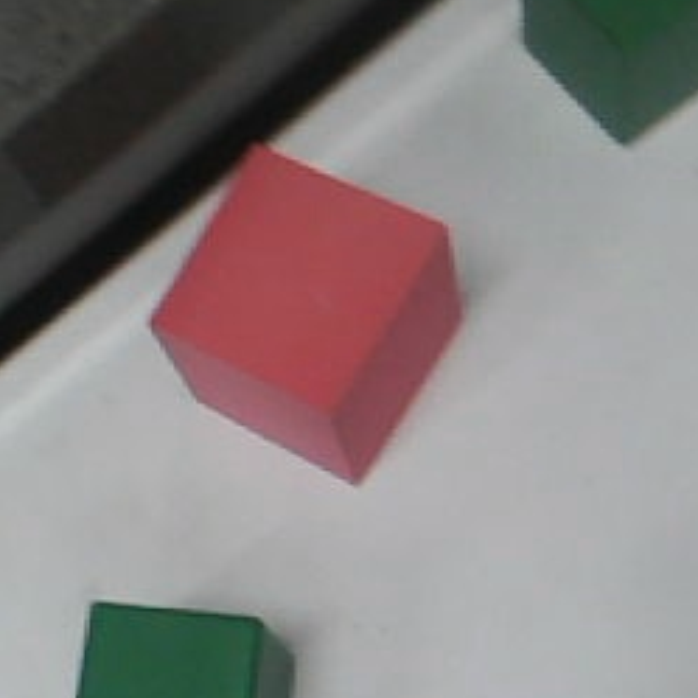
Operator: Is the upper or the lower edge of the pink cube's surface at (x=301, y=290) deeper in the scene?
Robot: the upper edge
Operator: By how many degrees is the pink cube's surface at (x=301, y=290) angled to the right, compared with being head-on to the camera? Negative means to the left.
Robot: -12
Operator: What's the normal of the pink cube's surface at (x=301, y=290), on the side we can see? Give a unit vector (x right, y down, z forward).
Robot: x=-0.15, y=-0.39, z=-0.91
